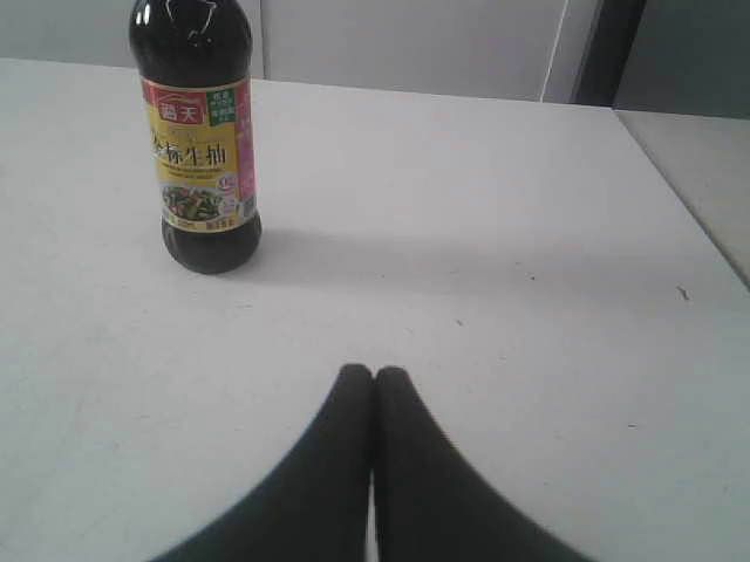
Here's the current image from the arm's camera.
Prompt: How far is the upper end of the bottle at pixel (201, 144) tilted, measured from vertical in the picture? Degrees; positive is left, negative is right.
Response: 7

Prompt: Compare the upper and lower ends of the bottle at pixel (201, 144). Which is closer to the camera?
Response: Upper

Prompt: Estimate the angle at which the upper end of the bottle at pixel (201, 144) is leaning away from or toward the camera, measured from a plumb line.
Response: 3° toward

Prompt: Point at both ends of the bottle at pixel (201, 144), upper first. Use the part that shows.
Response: (183, 0) and (218, 274)

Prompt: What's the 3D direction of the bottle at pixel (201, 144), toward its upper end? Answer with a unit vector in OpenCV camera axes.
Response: x=0.08, y=-0.75, z=-0.66

